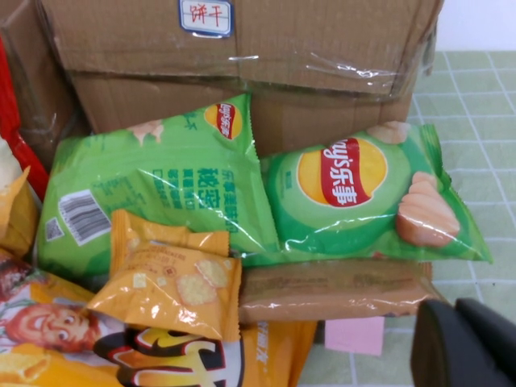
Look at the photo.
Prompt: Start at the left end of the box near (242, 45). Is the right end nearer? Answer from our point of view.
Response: yes

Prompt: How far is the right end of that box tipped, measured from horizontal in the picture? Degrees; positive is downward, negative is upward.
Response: 4

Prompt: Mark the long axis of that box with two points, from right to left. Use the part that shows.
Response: (434, 57) and (44, 31)

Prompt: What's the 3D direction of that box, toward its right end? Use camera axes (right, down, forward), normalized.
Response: [0.98, 0.11, -0.14]

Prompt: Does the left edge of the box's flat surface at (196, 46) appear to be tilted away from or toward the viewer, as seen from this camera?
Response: away

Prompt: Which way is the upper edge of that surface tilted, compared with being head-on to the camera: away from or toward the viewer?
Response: toward

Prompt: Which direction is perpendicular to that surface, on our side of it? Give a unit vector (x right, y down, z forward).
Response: [-0.19, 0.73, -0.66]

